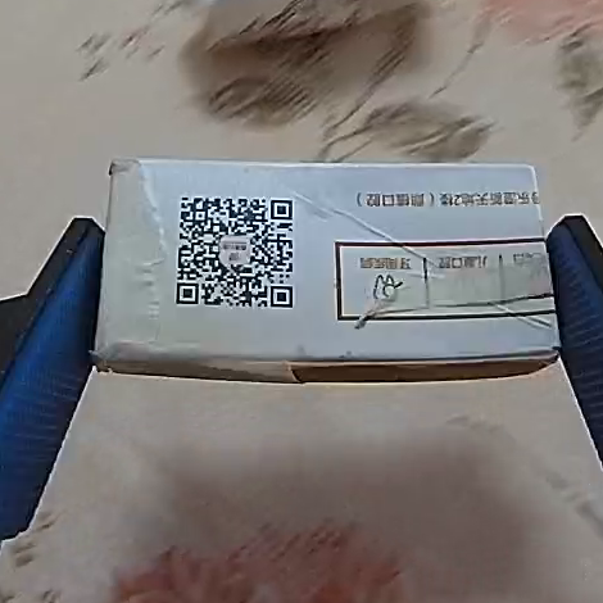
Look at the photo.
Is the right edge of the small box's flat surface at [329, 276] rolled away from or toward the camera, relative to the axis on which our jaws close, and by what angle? away from the camera by 3 deg
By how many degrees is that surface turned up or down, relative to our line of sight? up by 19 deg
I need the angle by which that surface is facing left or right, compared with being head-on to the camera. right by 3 deg
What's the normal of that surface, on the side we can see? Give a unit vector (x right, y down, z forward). (0.03, -0.30, -0.95)
